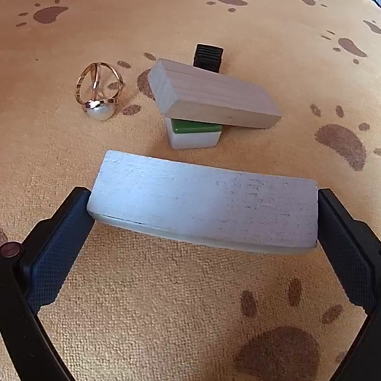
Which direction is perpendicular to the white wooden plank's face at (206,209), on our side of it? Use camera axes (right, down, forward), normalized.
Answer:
x=-0.03, y=-0.37, z=-0.93
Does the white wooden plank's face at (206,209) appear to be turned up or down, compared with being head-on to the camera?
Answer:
up
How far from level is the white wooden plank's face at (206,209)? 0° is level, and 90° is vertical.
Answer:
11 degrees
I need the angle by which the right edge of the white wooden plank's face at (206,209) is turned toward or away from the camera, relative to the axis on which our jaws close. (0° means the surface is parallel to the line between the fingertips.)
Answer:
1 degree toward
